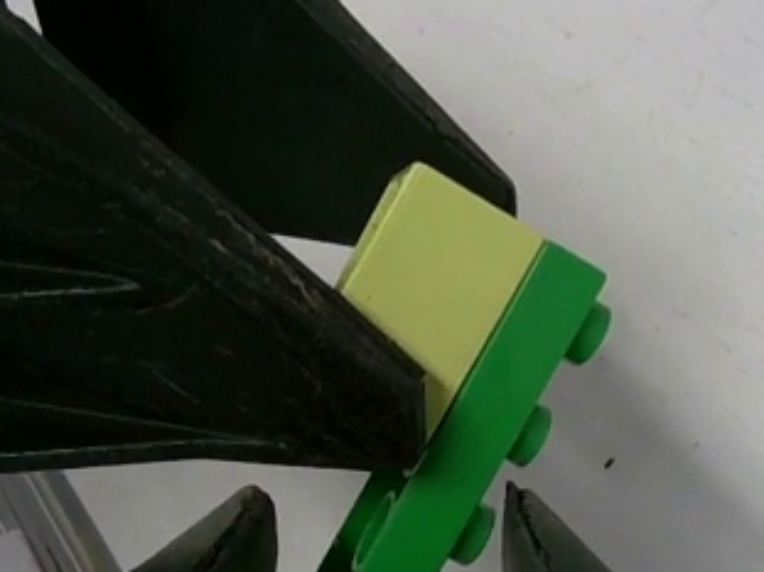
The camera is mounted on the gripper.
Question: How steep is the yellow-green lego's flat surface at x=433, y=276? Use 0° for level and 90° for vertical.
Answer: 44 degrees

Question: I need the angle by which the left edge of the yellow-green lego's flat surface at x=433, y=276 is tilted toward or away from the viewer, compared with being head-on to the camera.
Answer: Toward by 8 degrees

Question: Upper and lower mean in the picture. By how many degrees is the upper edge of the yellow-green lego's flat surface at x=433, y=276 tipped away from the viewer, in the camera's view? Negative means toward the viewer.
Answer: -1

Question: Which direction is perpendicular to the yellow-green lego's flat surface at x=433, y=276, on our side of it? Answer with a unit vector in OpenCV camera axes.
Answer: x=0.08, y=0.03, z=-1.00

